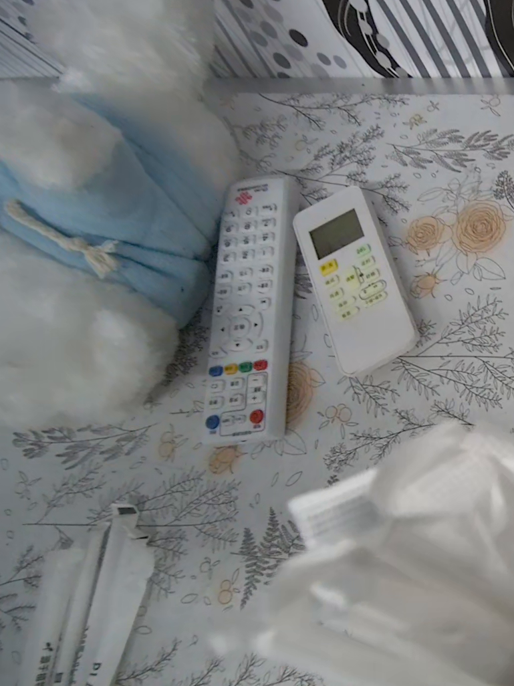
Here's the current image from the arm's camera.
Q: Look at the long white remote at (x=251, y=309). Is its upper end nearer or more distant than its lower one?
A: more distant
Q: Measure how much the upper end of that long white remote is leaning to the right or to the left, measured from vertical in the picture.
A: 5° to the right
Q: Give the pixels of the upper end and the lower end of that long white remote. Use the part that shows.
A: (x=262, y=170) and (x=240, y=443)
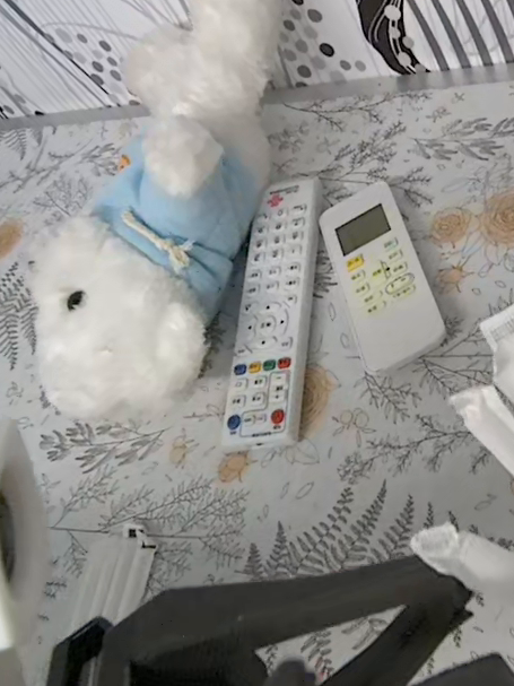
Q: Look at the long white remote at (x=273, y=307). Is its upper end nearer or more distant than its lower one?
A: more distant
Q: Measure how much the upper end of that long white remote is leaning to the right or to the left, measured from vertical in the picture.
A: 8° to the right
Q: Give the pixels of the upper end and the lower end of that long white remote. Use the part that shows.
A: (x=292, y=173) and (x=254, y=445)
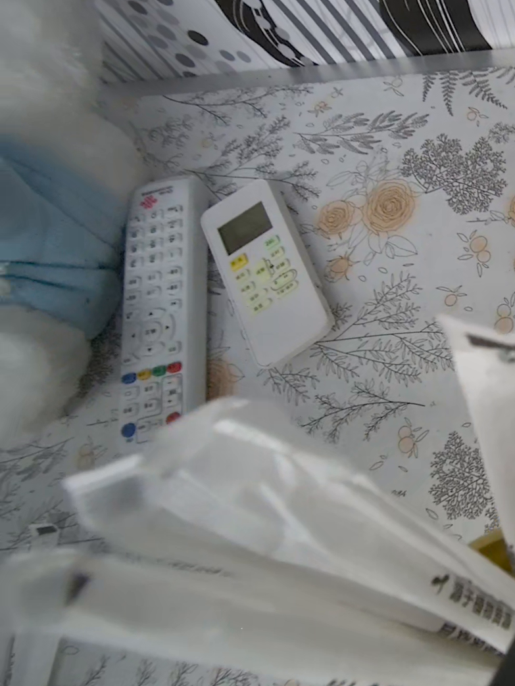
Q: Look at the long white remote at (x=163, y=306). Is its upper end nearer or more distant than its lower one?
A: more distant
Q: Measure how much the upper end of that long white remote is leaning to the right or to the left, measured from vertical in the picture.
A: 1° to the right
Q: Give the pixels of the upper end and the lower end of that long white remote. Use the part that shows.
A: (x=165, y=171) and (x=162, y=441)
